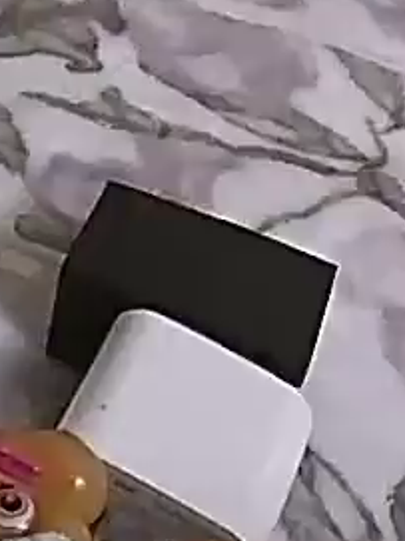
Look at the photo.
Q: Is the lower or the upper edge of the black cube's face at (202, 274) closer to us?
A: Lower
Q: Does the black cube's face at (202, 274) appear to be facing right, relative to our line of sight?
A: Yep
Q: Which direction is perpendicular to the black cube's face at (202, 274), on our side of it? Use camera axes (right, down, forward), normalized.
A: [0.22, -0.75, -0.62]
